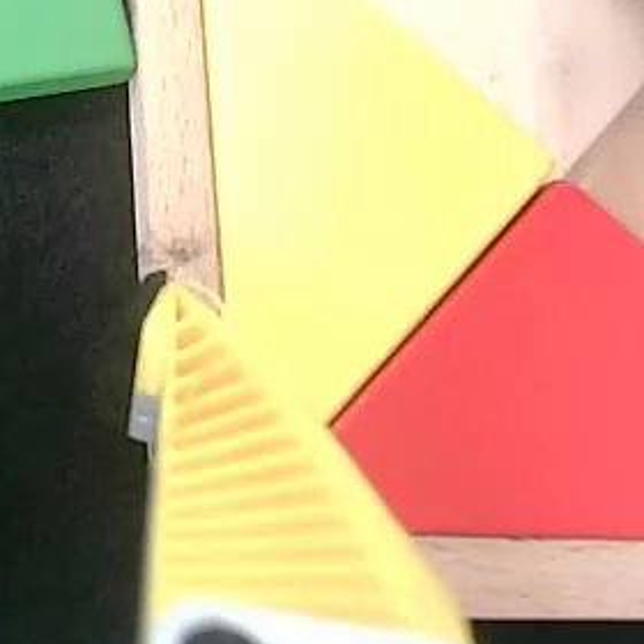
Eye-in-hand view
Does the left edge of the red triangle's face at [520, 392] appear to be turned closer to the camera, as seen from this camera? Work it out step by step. Normal (right, down, forward): (0.39, -0.07, -0.92)
Result: Yes.
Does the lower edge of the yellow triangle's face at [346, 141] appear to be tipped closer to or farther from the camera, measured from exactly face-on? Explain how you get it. Normal (right, down, forward): (0.40, -0.10, -0.91)
Result: Closer.
